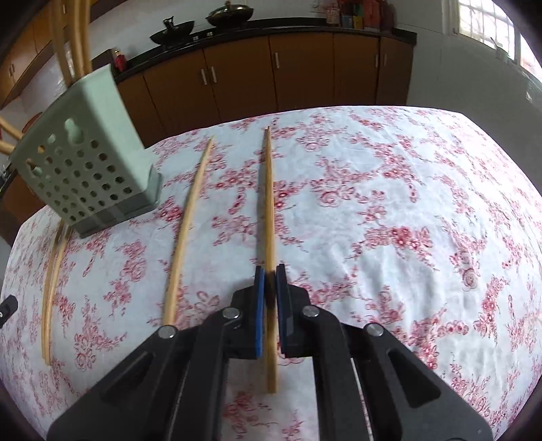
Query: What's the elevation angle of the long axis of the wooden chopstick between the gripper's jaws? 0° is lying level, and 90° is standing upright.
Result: 0 degrees.
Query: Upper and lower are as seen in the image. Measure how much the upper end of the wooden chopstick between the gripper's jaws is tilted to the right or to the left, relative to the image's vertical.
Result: 1 degree left.
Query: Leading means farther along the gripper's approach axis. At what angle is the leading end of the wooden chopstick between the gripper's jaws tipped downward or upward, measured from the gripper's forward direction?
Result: 38 degrees up.
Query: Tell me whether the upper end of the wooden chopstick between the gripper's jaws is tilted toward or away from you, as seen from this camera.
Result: Away.
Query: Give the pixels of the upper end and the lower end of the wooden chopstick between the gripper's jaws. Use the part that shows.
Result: <268, 127> and <272, 393>
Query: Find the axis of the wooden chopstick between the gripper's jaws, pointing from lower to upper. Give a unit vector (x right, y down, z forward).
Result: x=-0.01, y=-0.79, z=0.61
